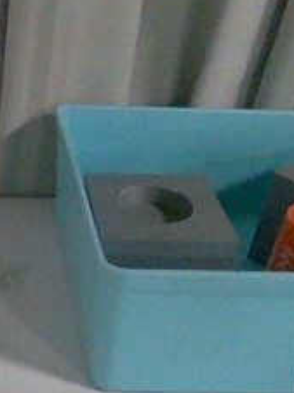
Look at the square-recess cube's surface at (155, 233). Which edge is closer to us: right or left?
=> Left
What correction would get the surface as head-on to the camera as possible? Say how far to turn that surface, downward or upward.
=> Turn it down by 55°
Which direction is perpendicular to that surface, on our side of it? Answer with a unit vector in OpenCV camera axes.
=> x=0.15, y=-0.83, z=-0.53
